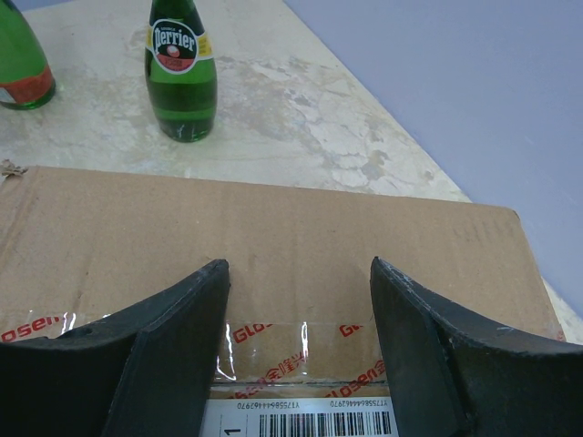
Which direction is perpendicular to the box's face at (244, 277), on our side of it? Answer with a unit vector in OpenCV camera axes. x=0.12, y=-0.51, z=-0.85
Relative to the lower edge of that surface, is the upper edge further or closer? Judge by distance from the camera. Further
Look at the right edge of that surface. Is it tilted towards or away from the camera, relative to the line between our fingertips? Away
